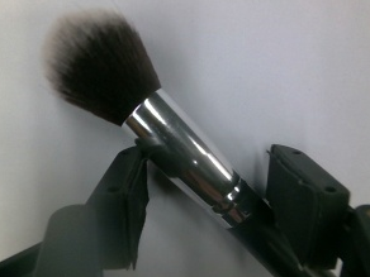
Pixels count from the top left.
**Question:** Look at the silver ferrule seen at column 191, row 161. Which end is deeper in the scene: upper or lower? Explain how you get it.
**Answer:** Ends: lower column 244, row 219; upper column 140, row 104
Axis, upper to lower (right, down, forward): x=0.67, y=0.74, z=0.09
Result: Lower.

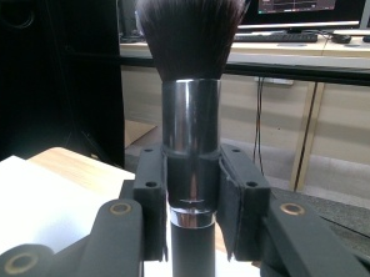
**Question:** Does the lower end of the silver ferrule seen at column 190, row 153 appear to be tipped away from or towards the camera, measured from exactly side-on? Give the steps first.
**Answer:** Ends: lower column 192, row 227; upper column 188, row 80
Axis, upper to lower (right, down, forward): x=0.03, y=0.99, z=0.10
Result: Away.

